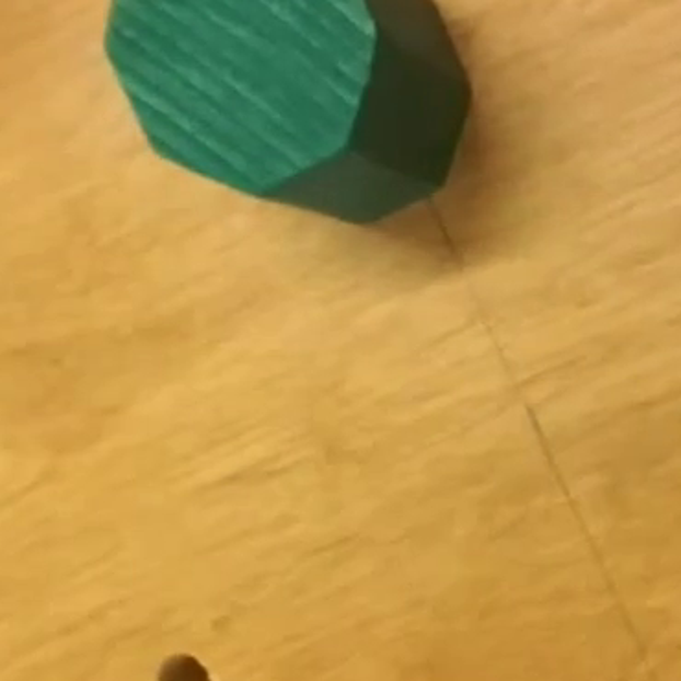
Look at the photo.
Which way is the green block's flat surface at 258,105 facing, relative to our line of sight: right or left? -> left
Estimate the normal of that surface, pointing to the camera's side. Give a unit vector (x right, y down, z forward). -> x=-0.42, y=0.03, z=-0.91
